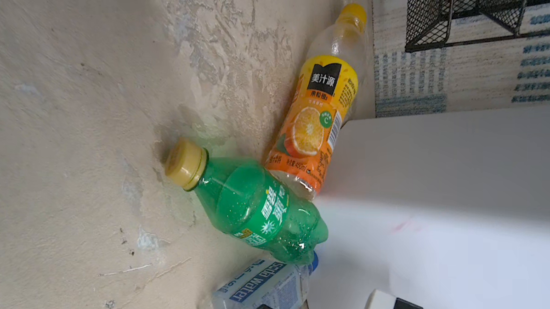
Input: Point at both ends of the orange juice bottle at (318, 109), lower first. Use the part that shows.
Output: (285, 190) and (360, 5)
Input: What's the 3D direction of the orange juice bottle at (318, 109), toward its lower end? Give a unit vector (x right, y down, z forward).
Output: x=-0.36, y=0.76, z=-0.55
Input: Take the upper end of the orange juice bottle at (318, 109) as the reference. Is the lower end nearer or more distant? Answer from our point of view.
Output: Nearer
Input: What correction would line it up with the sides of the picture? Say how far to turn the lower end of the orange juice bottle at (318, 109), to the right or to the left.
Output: Turn it right by 22 degrees
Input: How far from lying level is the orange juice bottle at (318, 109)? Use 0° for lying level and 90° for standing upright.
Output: 3 degrees
